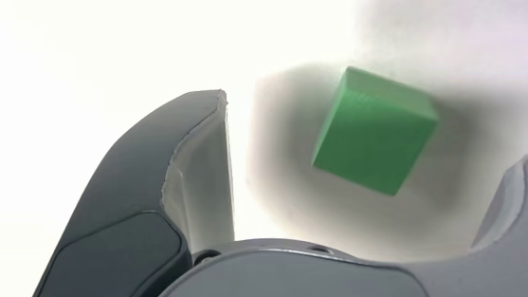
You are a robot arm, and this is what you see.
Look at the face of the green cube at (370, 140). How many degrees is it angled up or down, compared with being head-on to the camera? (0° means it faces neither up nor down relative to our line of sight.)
down by 24°

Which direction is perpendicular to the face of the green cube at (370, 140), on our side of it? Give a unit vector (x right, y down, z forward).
x=-0.21, y=0.42, z=-0.88

